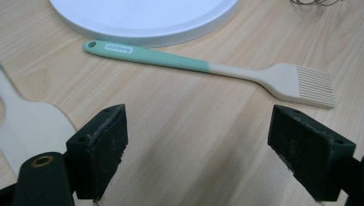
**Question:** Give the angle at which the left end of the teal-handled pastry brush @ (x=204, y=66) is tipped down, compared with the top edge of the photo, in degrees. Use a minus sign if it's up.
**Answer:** -10

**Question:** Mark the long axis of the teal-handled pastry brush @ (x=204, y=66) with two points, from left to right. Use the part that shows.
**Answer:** (x=82, y=45) and (x=340, y=91)

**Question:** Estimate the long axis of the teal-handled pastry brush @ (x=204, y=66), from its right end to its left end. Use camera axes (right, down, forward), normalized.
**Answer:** [-0.98, -0.20, 0.09]

